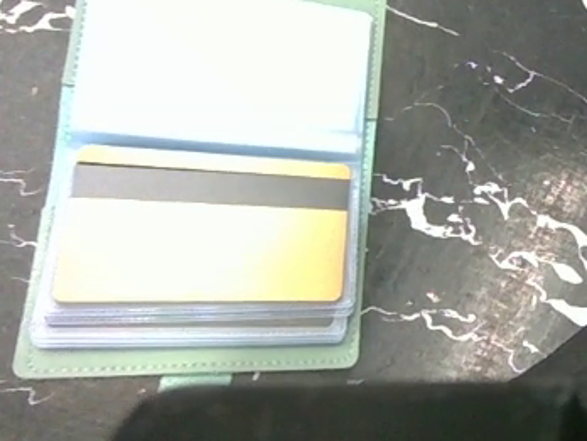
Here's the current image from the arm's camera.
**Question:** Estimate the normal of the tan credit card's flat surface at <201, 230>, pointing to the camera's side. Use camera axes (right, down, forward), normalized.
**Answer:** [0.01, -0.21, -0.98]

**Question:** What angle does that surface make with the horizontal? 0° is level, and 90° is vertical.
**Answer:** 3 degrees

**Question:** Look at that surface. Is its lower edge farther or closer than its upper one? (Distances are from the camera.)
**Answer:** closer

